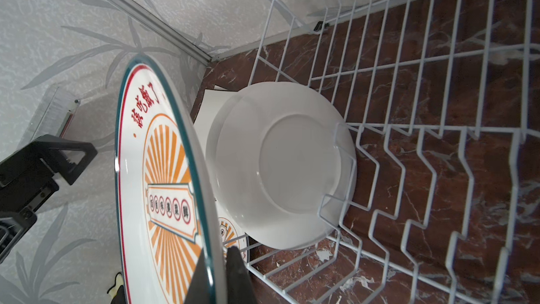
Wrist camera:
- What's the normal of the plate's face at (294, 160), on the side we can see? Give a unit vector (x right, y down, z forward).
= x=0.43, y=-0.06, z=-0.90
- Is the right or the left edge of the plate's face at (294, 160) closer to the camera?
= the left edge
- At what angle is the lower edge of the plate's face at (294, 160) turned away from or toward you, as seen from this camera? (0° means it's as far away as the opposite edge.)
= toward me by 2°
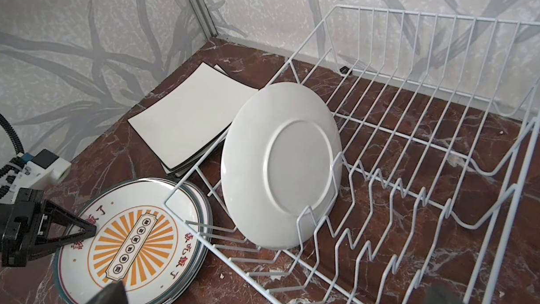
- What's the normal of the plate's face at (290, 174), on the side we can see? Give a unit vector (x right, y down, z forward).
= x=0.59, y=0.04, z=-0.80
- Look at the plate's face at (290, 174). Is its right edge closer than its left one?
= no
